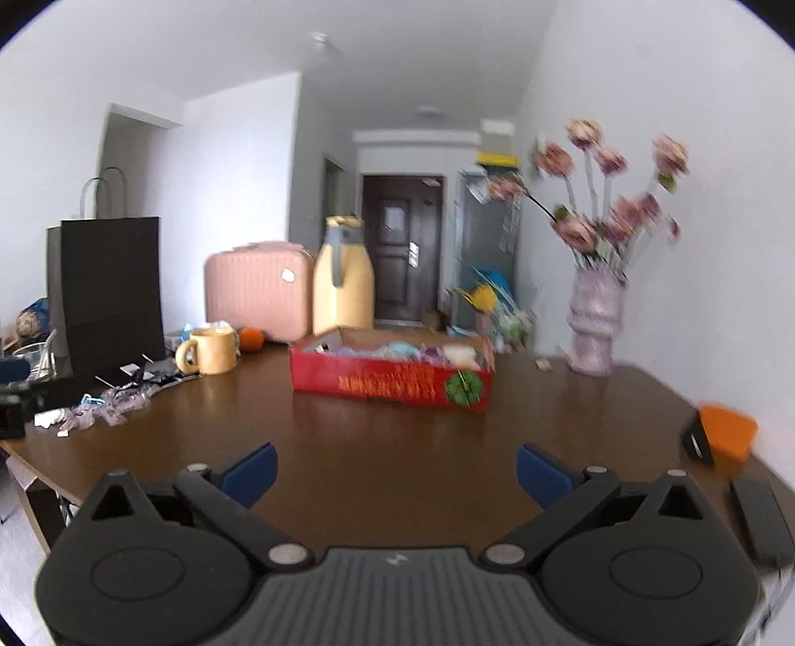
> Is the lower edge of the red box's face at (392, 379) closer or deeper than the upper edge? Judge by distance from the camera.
deeper
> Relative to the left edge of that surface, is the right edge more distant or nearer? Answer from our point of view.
nearer
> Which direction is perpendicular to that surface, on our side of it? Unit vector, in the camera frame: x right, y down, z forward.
(-0.20, 0.19, -0.96)
